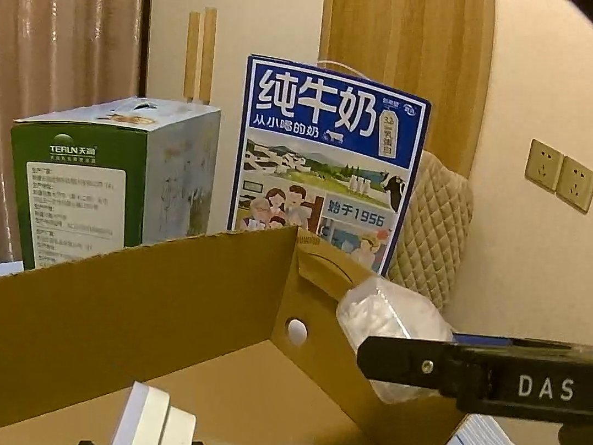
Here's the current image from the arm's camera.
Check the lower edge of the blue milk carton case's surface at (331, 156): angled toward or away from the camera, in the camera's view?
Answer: Away from the camera.
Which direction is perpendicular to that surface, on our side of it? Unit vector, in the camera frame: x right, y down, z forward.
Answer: [-0.06, 0.31, -0.95]
